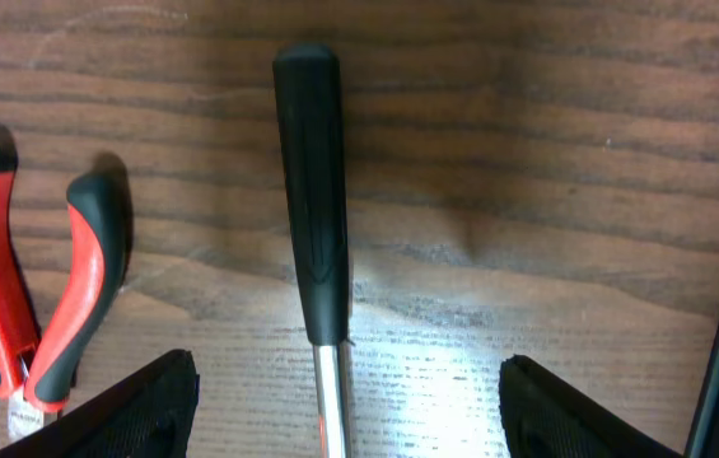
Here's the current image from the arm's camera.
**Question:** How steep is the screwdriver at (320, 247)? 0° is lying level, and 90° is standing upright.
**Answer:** 3°.

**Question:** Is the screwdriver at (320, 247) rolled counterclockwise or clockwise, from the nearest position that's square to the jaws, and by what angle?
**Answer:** 4° counterclockwise.

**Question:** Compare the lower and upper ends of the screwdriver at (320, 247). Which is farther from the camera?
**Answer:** Lower.

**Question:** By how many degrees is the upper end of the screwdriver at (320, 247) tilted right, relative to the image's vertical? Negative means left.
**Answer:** -5

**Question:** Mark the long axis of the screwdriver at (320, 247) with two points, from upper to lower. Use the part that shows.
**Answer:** (304, 43) and (338, 457)

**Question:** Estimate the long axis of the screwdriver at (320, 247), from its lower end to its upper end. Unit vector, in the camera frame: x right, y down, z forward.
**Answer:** (-0.05, -0.96, -0.29)

